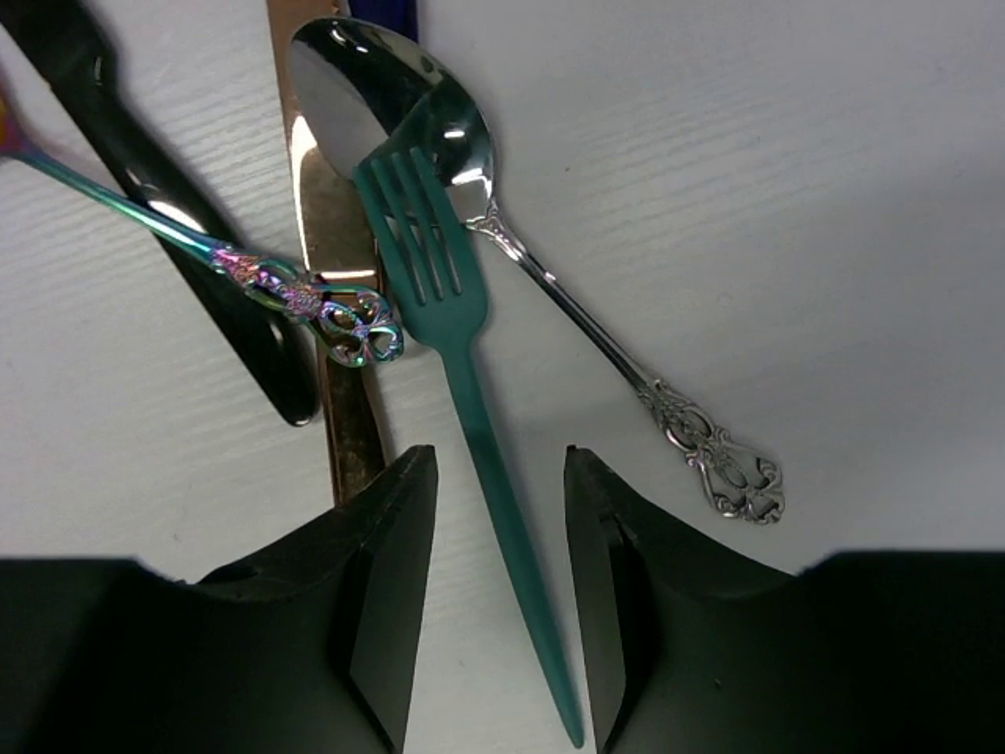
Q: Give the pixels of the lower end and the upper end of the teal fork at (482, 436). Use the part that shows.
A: (577, 746) and (395, 150)
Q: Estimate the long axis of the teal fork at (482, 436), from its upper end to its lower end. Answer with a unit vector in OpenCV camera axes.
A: (0.27, 0.93, 0.23)
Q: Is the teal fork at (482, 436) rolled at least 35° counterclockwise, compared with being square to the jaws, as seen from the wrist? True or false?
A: False
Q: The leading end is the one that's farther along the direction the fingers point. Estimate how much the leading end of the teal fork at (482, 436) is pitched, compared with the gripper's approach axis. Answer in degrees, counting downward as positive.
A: -55
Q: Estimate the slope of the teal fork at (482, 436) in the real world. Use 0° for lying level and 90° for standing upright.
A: 0°
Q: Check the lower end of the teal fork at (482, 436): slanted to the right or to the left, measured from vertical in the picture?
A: Right
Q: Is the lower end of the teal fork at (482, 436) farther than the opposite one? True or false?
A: True
